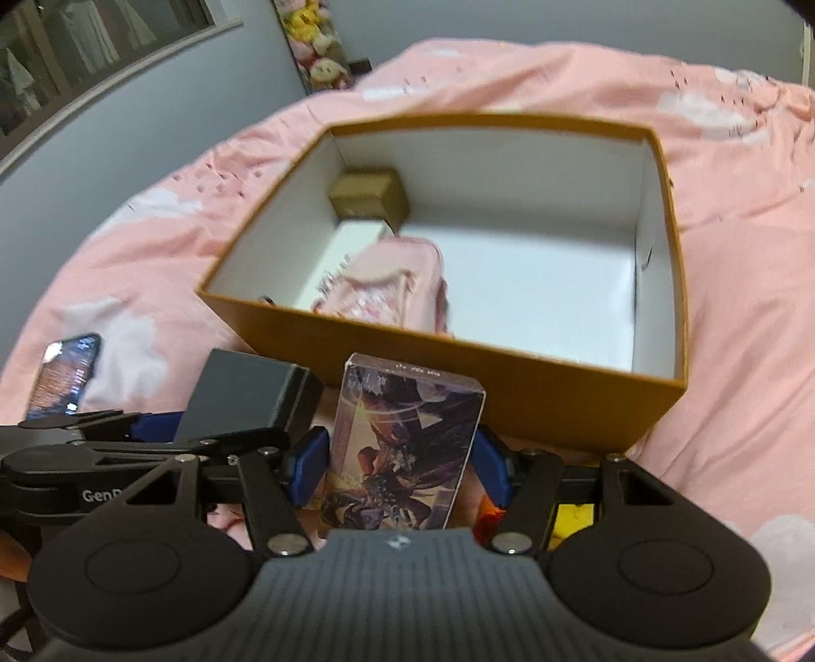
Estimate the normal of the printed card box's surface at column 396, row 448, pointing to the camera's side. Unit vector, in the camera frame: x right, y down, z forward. x=-0.06, y=0.00, z=-1.00
